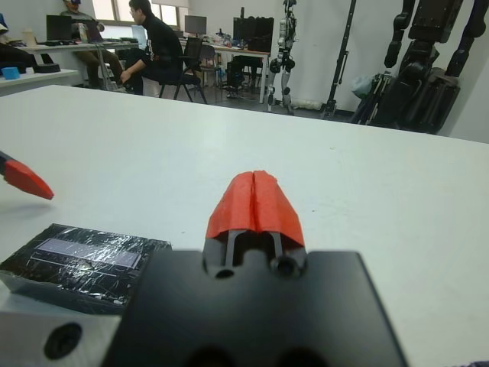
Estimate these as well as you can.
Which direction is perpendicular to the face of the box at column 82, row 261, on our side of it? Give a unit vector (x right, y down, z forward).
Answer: (0.05, -0.85, -0.52)
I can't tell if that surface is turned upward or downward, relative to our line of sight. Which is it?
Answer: up
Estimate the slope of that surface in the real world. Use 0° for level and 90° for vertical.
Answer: 0 degrees
